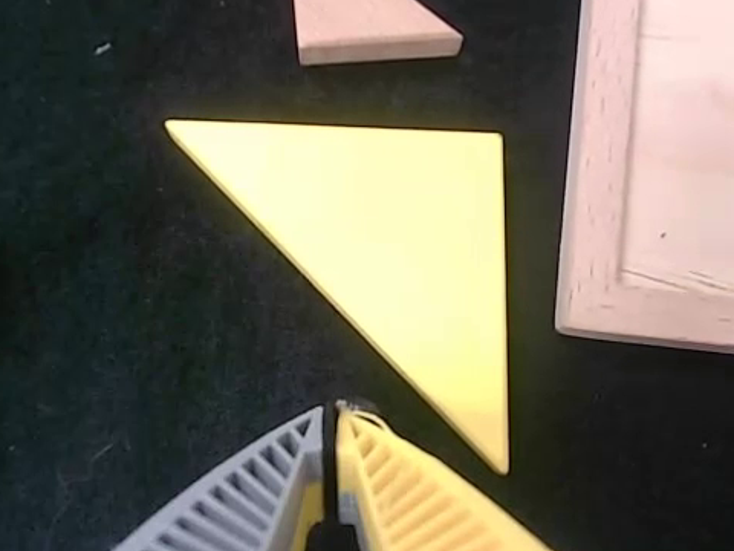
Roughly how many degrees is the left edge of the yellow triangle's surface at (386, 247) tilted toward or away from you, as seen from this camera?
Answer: Toward by 2 degrees.
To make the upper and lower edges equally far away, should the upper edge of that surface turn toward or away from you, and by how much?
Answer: Turn it toward me by 12 degrees.
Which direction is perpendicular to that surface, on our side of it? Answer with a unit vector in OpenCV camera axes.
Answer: [0.01, -0.17, -0.99]
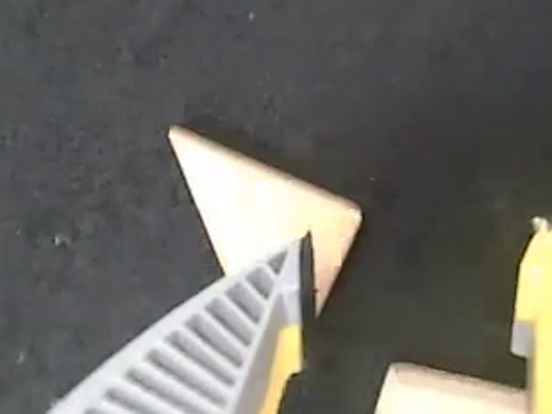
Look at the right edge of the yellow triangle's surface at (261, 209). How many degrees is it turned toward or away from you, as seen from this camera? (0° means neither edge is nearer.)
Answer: Toward by 1 degree.
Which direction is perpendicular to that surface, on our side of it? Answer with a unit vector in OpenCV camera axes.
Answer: [0.00, 0.12, -0.99]
